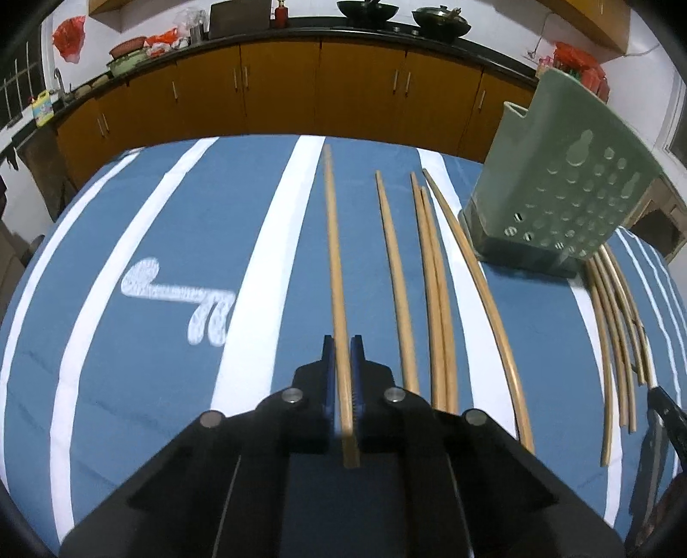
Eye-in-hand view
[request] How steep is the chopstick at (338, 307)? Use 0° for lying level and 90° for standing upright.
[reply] 3 deg
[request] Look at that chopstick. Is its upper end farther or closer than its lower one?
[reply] farther
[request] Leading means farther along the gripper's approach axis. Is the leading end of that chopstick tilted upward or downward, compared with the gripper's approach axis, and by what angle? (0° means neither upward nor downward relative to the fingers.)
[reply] 37 deg upward
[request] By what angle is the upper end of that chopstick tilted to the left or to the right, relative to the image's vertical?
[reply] 4 deg to the left
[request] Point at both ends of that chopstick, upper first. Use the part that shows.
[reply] (327, 144) and (351, 468)
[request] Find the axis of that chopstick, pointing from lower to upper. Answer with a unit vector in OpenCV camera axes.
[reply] x=-0.07, y=-0.79, z=0.61
